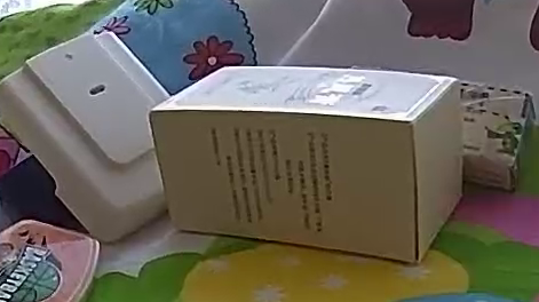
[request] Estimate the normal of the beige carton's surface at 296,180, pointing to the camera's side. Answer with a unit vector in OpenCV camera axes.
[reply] x=-0.47, y=0.34, z=-0.82
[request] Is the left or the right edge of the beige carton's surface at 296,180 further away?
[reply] The left edge
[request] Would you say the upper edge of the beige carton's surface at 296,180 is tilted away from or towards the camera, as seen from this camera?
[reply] Towards the camera
